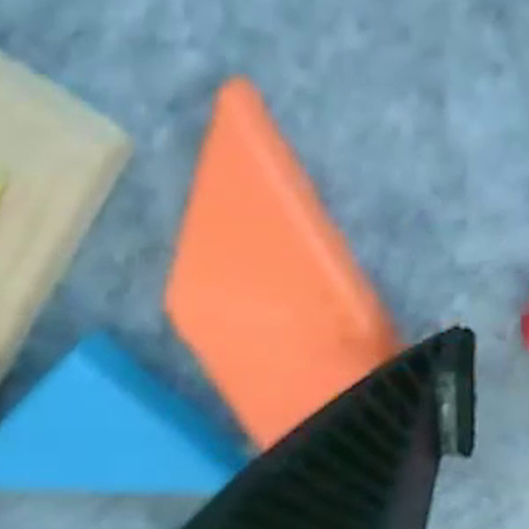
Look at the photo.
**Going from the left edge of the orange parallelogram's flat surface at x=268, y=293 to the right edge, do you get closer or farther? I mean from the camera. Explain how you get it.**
Normal (right, down, forward): [-0.35, 0.36, -0.87]
Result: Closer.

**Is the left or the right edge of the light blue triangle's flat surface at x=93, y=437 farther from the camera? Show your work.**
Normal (right, down, forward): [-0.23, 0.38, -0.90]
Result: Left.

